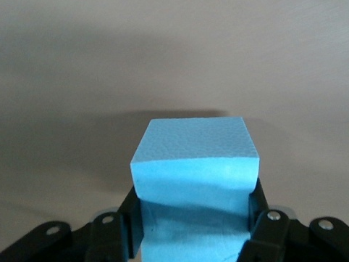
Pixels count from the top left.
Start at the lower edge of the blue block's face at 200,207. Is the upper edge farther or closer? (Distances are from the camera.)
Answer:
closer
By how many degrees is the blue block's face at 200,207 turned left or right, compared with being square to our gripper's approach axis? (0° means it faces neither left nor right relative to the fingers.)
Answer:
right by 3°
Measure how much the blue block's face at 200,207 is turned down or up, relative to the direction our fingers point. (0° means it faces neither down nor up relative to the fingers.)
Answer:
down by 8°
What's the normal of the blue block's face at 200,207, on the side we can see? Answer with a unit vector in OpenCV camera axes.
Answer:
x=-0.08, y=0.39, z=-0.92
